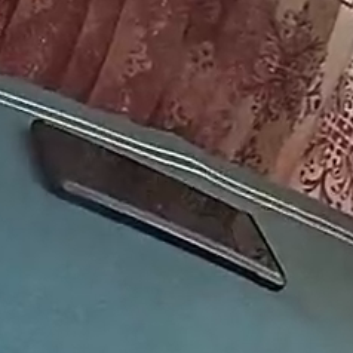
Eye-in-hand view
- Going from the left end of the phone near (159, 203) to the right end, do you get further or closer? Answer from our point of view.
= Further.
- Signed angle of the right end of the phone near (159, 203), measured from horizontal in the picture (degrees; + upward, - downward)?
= -25
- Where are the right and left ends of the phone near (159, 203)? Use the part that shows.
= (290, 267) and (24, 144)
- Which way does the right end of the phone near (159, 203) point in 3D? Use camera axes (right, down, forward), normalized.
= (0.83, 0.34, 0.45)
